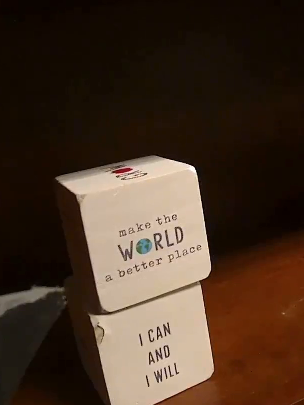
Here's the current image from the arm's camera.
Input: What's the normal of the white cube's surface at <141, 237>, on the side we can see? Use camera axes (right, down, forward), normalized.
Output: [0.38, 0.17, -0.91]
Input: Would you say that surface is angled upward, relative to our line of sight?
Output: nope
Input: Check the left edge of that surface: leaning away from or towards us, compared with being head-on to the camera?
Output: towards
